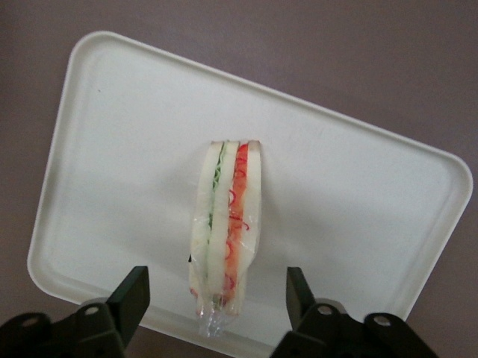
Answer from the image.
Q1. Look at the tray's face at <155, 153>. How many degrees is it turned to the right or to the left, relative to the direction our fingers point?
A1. left by 3 degrees

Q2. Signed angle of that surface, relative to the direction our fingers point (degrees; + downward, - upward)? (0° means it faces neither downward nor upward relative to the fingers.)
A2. 1

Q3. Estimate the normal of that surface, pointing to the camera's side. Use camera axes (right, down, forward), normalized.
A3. [-0.06, 0.17, -0.98]

